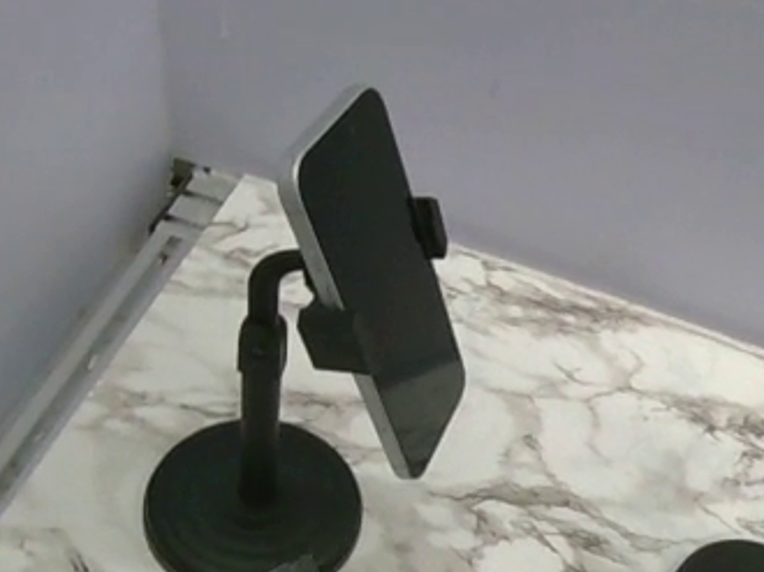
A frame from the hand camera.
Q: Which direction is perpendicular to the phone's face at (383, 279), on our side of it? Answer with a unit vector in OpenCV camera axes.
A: [0.88, -0.01, -0.47]
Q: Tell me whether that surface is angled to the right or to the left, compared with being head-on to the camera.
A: Right
